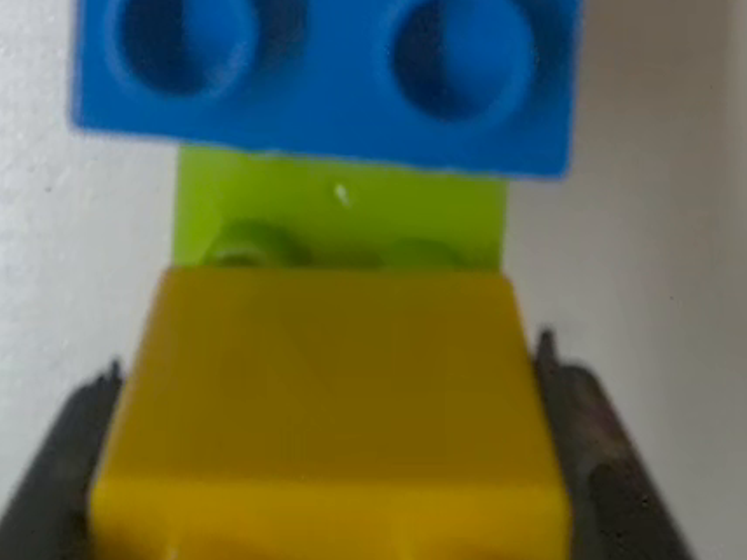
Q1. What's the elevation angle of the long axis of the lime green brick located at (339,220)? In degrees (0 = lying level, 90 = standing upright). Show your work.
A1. Ends: right (507,226); left (174,213)
Axis, left to right (right, down, forward): x=1.00, y=0.02, z=0.09
Up: x=0.00, y=0.40, z=-0.92
Result: 4°

